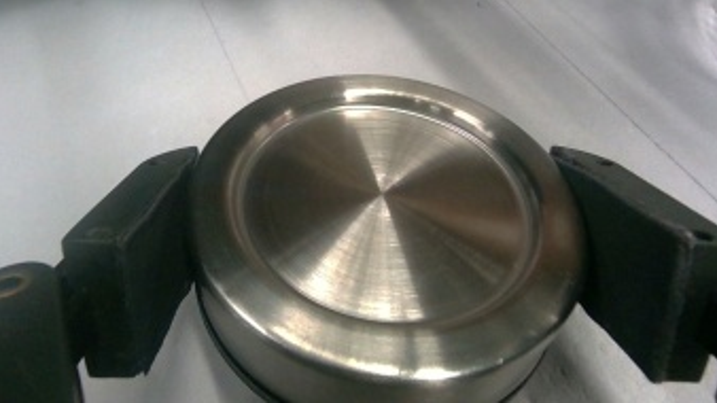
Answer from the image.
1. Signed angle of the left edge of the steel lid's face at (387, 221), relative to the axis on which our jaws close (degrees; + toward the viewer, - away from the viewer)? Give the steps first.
Normal (right, down, forward): (0.04, -0.52, -0.85)
Line between the fingertips: (1.00, 0.00, 0.07)
Result: -1
